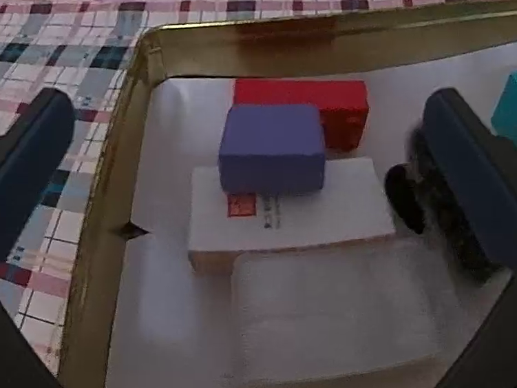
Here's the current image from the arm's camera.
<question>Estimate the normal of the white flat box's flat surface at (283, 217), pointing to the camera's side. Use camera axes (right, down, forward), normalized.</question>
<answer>(-0.05, -0.49, -0.87)</answer>
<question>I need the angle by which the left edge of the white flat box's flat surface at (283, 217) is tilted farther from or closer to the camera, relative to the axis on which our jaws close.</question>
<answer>4 deg farther.</answer>
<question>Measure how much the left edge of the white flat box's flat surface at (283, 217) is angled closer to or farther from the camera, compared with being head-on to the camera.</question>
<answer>0 deg.</answer>
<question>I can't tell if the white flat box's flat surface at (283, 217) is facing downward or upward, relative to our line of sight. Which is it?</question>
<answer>Up.</answer>
